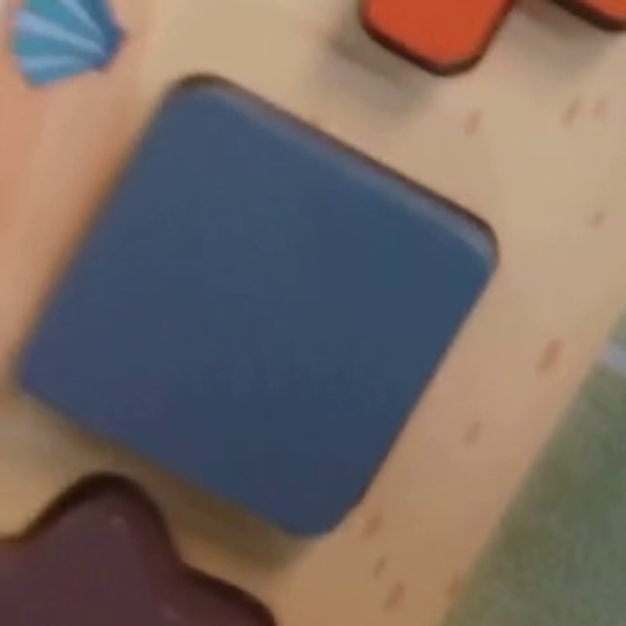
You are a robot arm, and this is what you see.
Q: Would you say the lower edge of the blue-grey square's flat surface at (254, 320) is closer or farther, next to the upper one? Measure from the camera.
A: farther
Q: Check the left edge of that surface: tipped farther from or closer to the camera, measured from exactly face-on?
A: farther
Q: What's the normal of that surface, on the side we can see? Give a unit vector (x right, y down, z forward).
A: [-0.21, 0.17, -0.96]
